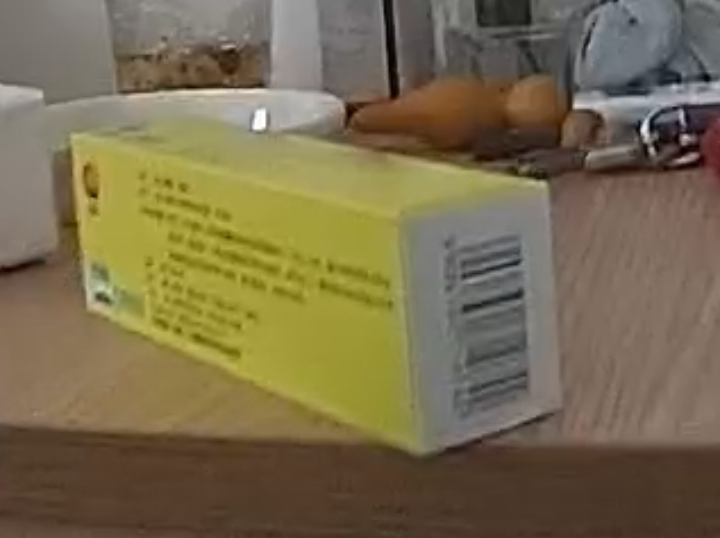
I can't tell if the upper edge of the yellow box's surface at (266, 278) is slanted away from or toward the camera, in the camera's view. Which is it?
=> Toward
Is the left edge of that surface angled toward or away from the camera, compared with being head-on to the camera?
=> Away
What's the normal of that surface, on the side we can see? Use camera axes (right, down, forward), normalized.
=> (-0.83, 0.19, -0.53)
